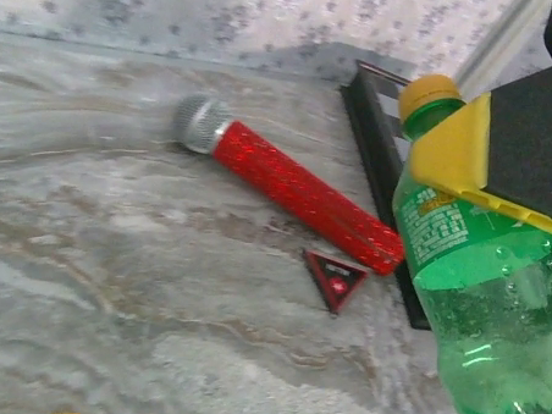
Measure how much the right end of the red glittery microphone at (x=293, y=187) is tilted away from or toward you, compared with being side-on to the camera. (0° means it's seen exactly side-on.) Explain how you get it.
Ends: right (x=399, y=263); left (x=180, y=106)
Axis, left to right (right, down, forward): [0.82, 0.58, 0.00]
Result: 0 degrees

